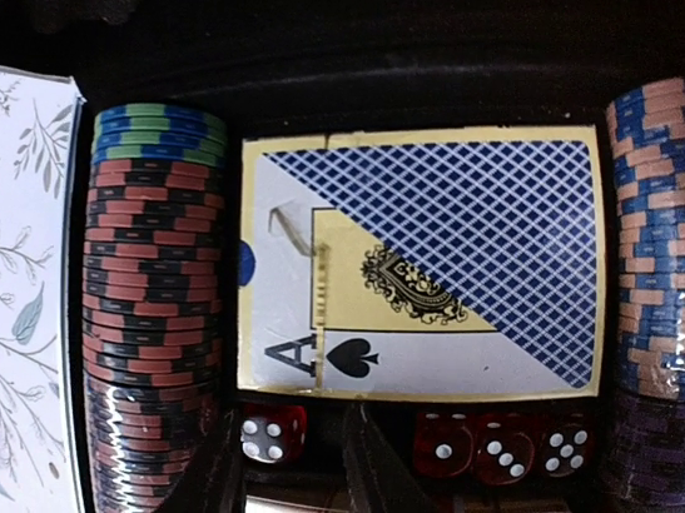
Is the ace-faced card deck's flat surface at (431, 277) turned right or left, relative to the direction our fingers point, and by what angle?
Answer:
left by 20°
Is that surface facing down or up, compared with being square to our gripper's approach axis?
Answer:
up
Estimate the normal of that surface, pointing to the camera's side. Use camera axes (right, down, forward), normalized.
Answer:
(-0.18, -0.01, -0.98)
